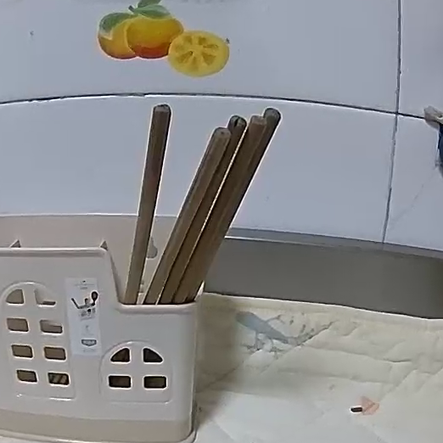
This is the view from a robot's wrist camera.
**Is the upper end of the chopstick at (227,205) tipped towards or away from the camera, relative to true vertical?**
Towards.

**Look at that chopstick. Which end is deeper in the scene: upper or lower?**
Lower.

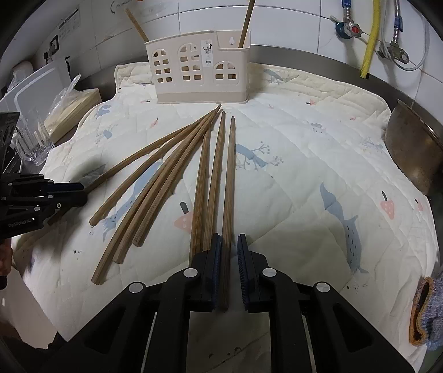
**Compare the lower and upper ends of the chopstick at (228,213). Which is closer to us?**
Lower.

